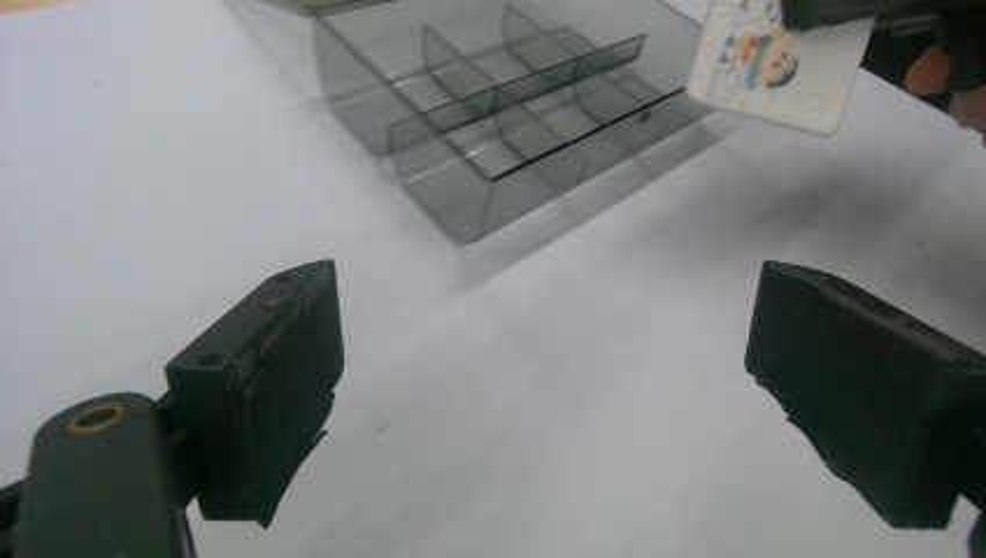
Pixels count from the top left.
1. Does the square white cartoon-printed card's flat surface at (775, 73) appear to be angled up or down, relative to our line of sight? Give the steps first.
Normal (right, down, forward): [-0.22, -0.07, -0.97]
Result: Up
